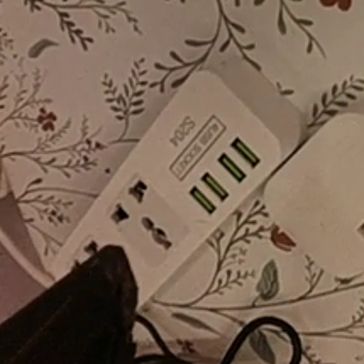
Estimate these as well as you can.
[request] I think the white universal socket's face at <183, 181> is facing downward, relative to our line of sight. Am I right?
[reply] yes
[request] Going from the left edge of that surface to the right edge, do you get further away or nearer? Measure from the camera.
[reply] nearer
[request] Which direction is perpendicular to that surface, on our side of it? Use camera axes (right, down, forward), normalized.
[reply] x=-0.52, y=0.35, z=-0.78
